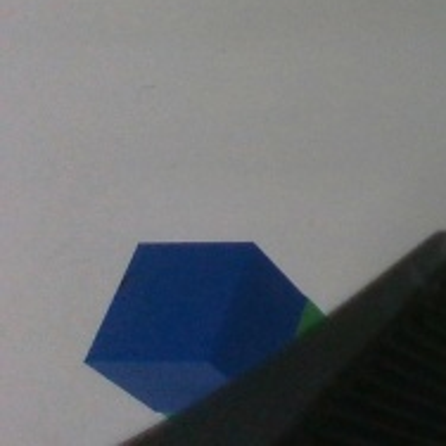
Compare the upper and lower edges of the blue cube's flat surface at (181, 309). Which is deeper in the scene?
The upper edge

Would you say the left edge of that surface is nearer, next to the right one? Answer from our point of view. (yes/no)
No

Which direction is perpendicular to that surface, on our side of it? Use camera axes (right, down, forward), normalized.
x=-0.51, y=-0.44, z=-0.74

